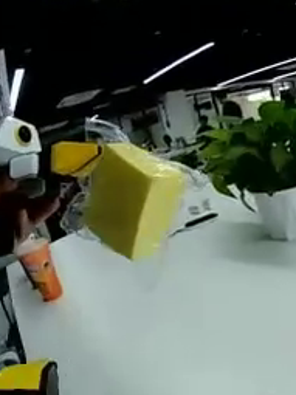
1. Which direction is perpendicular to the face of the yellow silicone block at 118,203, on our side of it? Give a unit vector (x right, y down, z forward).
(-0.63, 0.08, -0.77)
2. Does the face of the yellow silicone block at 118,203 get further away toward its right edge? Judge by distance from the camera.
no
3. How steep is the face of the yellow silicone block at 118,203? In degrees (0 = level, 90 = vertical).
76 degrees
